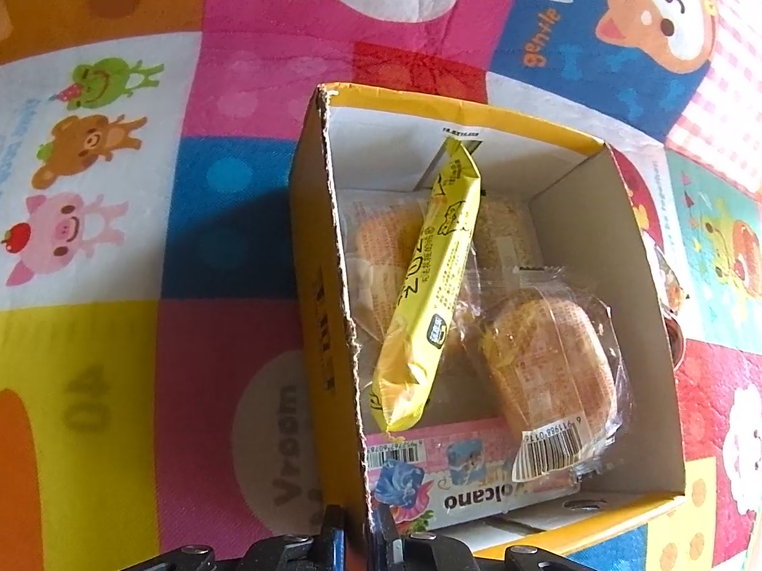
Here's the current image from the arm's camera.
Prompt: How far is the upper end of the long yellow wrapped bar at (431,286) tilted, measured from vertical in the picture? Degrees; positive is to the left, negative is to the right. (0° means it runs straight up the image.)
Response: -14

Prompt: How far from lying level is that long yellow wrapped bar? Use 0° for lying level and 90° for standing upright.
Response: 4°

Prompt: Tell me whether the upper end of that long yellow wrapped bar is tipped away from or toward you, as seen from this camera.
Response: away

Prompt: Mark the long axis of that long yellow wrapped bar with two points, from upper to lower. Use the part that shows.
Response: (467,139) and (391,433)

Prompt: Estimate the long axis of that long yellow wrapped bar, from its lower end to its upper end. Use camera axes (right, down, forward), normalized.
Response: x=0.26, y=-0.83, z=0.50

